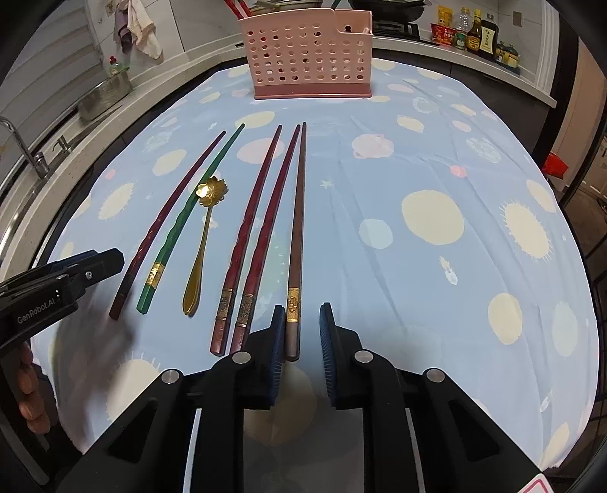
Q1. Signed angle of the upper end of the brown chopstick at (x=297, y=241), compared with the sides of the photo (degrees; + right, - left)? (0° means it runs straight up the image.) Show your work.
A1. Ends: upper (x=304, y=122); lower (x=291, y=361)
Result: 3

